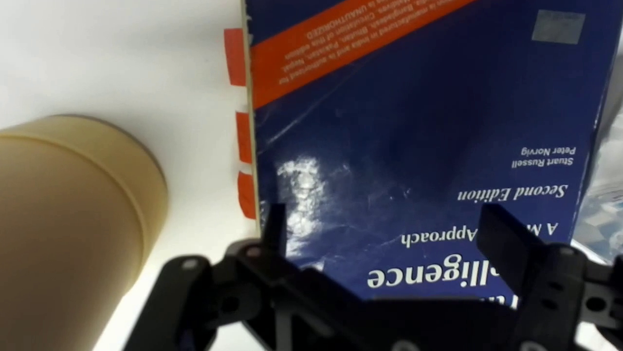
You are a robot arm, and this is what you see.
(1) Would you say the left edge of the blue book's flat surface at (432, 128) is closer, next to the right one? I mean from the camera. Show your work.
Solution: Normal (right, down, forward): x=0.15, y=0.32, z=-0.94
Result: Yes
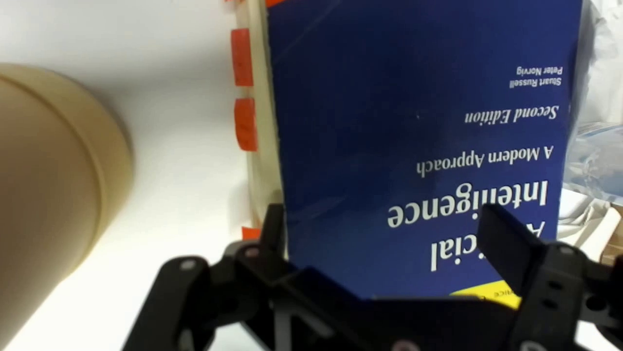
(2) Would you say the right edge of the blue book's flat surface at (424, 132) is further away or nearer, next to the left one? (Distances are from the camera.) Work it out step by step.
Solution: Normal (right, down, forward): x=0.27, y=0.21, z=-0.94
Result: Further away
